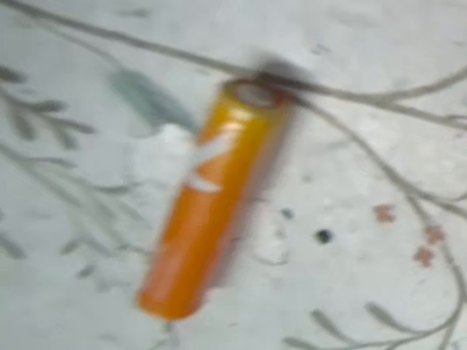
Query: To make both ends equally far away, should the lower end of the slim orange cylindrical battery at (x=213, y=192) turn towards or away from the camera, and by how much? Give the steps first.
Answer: Ends: lower (x=161, y=318); upper (x=260, y=79)
Axis, upper to lower (right, down, forward): (-0.28, 0.79, 0.54)
Result: turn it 35° towards the camera
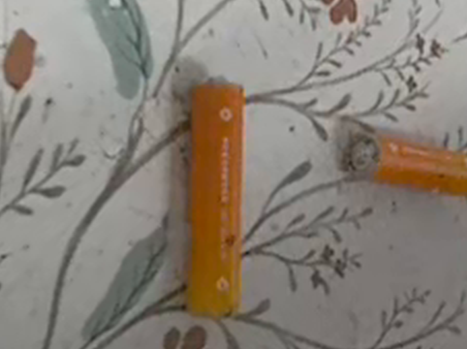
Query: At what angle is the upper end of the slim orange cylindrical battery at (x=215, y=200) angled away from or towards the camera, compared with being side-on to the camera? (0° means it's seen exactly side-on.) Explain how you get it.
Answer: Ends: upper (x=216, y=83); lower (x=214, y=317)
Axis, lower to upper (right, down, forward): (0.01, -1.00, 0.03)
Result: 1° away from the camera
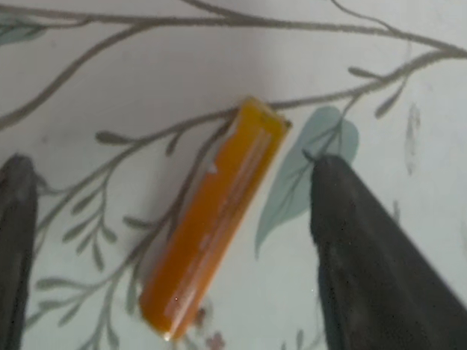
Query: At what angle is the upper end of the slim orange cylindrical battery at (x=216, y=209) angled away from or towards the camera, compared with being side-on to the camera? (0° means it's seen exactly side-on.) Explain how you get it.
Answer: Ends: upper (x=270, y=107); lower (x=153, y=329)
Axis, lower to upper (right, down, forward): (0.53, -0.83, -0.15)
Result: 12° towards the camera
